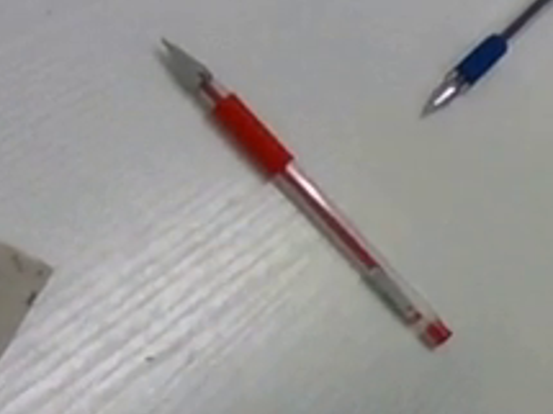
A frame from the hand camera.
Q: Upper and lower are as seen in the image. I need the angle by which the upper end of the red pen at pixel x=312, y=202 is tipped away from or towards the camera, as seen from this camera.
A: towards the camera by 1°
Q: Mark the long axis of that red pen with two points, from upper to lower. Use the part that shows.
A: x=164, y=40 and x=442, y=344
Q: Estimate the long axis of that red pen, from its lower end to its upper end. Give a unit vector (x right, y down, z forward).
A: x=-0.66, y=-0.75, z=0.00
